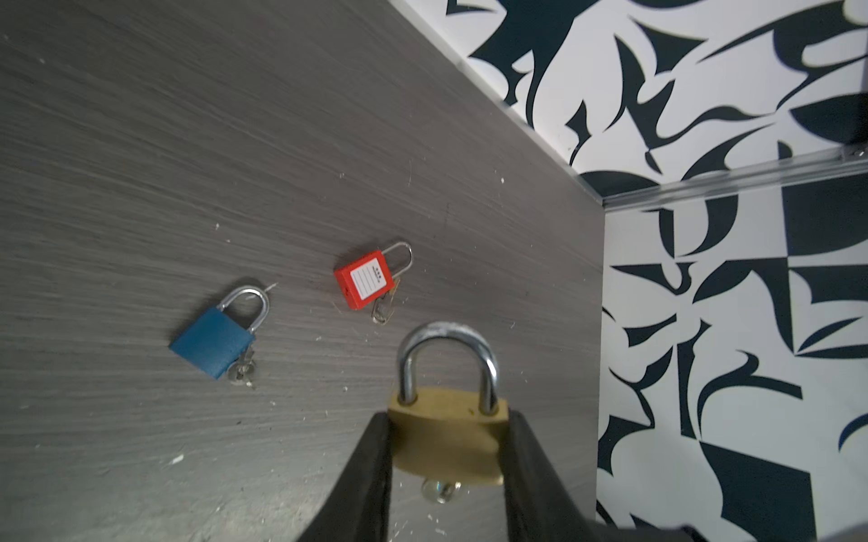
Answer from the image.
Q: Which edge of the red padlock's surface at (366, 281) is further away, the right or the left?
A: Right
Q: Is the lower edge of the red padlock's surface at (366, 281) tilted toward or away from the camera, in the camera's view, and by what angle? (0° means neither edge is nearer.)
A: 1° toward
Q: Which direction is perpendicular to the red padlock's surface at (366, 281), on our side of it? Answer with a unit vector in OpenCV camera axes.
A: (0.63, -0.04, -0.77)
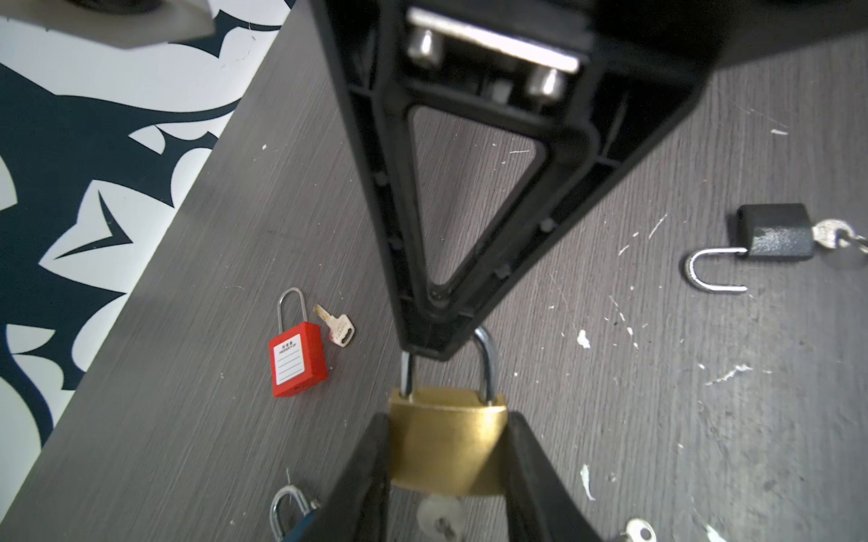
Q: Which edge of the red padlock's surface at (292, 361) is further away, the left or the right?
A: Left
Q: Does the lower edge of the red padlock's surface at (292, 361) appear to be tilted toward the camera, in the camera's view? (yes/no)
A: Yes
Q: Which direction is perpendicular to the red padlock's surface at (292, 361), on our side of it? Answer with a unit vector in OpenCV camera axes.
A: (-0.34, -0.32, -0.88)
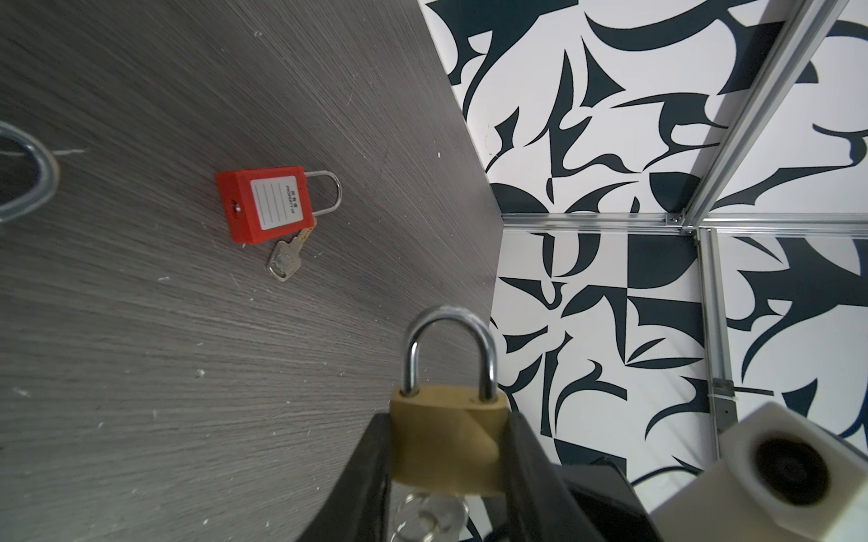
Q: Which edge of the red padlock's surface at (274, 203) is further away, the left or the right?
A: Right
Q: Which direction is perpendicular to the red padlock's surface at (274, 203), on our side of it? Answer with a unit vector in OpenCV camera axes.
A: (0.89, 0.08, -0.45)
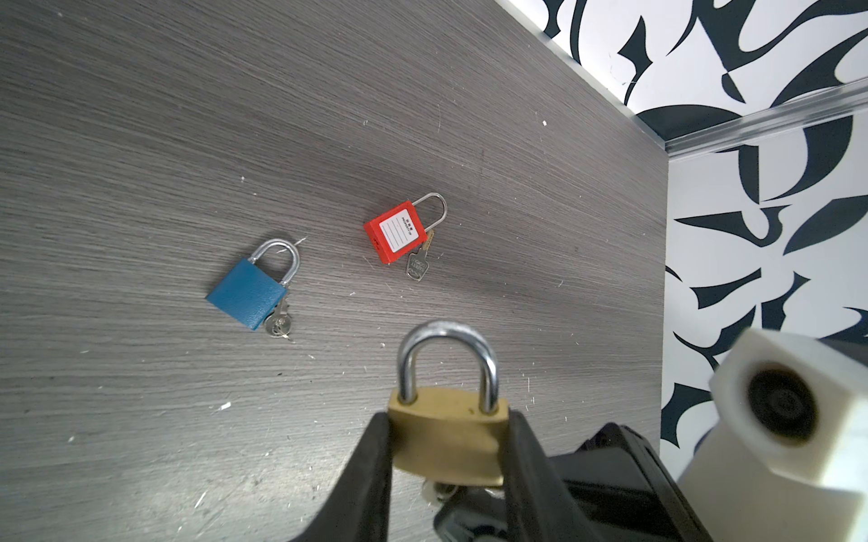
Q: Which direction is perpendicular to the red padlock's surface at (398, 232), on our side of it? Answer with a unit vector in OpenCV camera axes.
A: (0.51, -0.02, -0.86)
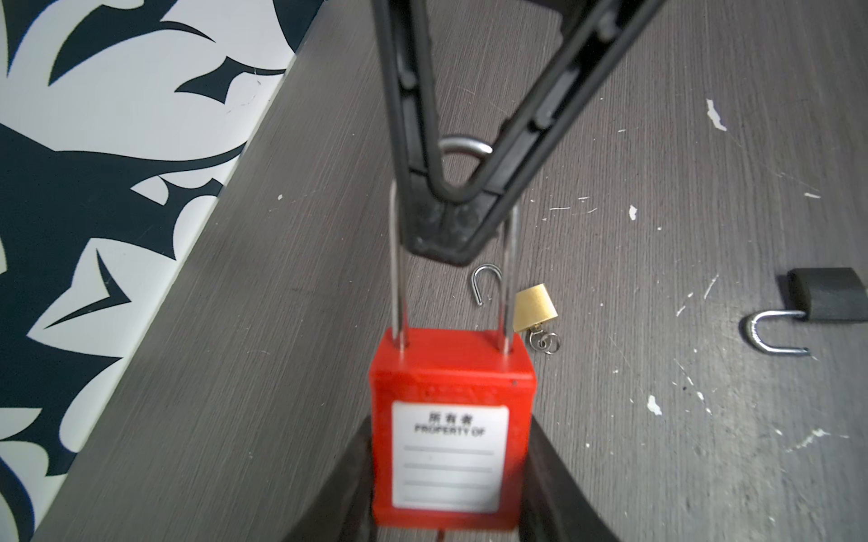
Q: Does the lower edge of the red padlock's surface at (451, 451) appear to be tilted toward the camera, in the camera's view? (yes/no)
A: No
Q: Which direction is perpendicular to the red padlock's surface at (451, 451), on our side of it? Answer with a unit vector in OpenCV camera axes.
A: (-0.09, 0.21, -0.97)
